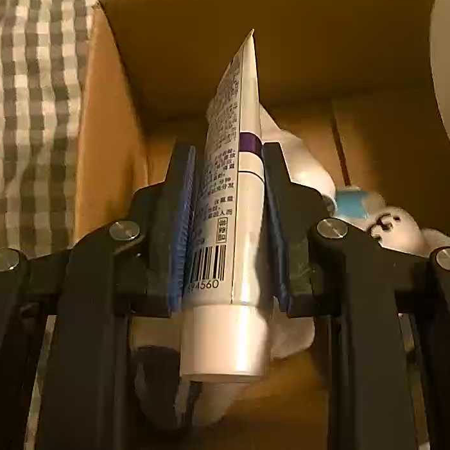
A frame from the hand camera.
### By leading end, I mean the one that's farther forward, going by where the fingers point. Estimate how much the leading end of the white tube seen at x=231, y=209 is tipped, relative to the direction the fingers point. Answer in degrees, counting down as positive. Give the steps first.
Ends: upper x=240, y=31; lower x=219, y=382
Axis, lower to upper (right, down, forward): [0.06, -0.88, 0.47]
Fingers: [-0.01, -0.64, 0.77]
Result: -22

